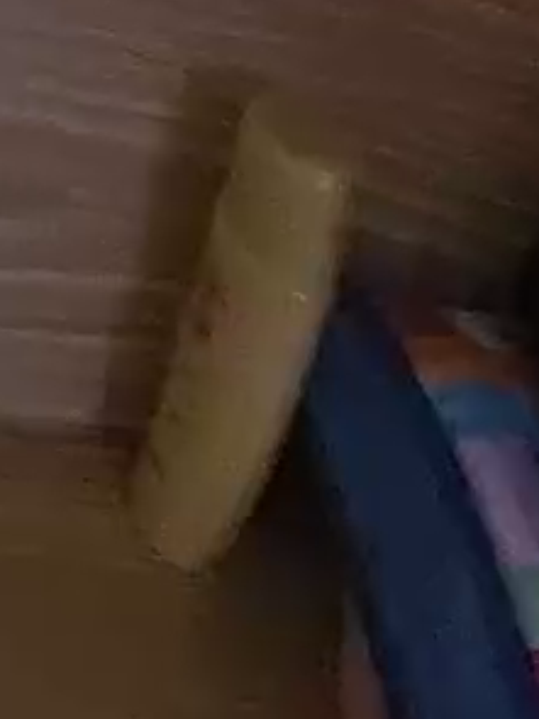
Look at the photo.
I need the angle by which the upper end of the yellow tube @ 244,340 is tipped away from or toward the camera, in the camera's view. Toward the camera by 28 deg
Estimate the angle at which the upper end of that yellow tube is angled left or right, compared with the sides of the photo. Right by 17 deg
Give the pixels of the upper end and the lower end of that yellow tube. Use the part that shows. 304,109 and 165,564
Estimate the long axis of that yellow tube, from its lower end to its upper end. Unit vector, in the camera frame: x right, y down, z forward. x=0.31, y=-0.83, z=-0.47
